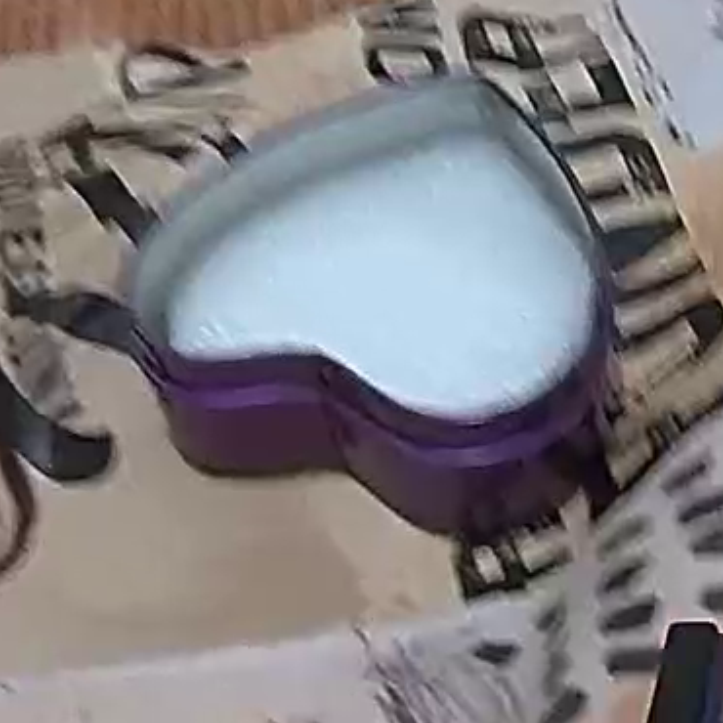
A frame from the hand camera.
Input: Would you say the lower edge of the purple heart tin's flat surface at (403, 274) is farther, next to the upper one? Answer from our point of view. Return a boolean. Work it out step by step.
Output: Normal (right, down, forward): x=-0.16, y=-0.70, z=-0.70
Result: false
